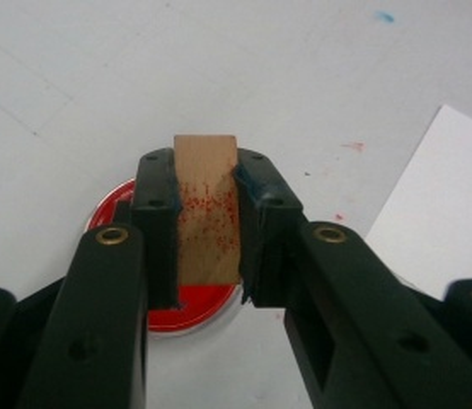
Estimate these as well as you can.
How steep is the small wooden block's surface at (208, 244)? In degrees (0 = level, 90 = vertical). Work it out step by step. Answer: Normal (right, down, forward): x=0.19, y=-0.06, z=-0.98
Up: x=0.11, y=-0.31, z=-0.94
Result: 15 deg.
